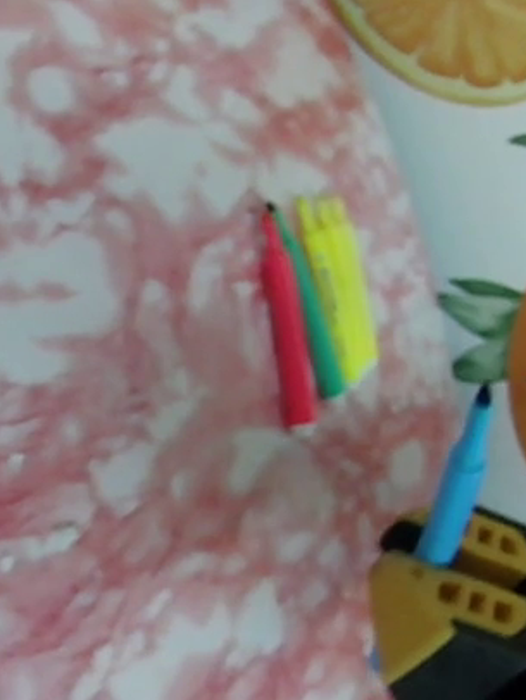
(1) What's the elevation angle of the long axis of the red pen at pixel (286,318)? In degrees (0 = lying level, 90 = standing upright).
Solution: 1°.
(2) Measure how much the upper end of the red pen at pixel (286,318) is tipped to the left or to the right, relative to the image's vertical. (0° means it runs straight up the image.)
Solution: 10° left.
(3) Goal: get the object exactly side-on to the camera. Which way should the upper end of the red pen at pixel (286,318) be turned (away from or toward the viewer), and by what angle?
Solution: Turn it 7° toward the viewer.
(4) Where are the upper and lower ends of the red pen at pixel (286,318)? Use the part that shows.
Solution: (264,212) and (301,426)
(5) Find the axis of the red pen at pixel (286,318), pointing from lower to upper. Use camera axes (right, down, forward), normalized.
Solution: (-0.15, -0.98, 0.09)
